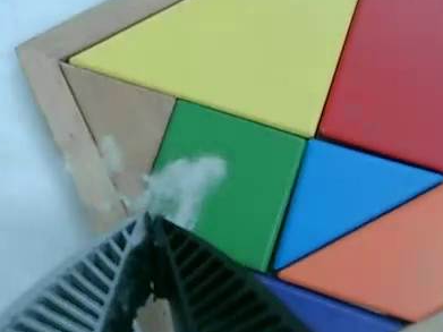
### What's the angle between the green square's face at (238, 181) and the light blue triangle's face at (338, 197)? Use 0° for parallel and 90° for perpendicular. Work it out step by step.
Normal (right, down, forward): x=-0.09, y=-0.09, z=-0.99
Other normal: x=-0.03, y=-0.08, z=-1.00
Result: 3 deg.

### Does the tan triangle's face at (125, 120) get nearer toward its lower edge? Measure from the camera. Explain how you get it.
Normal (right, down, forward): x=-0.04, y=-0.08, z=-1.00
Result: Yes.

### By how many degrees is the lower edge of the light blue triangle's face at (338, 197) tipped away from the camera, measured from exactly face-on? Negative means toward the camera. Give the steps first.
Normal (right, down, forward): x=-0.03, y=-0.08, z=-1.00
Result: -2

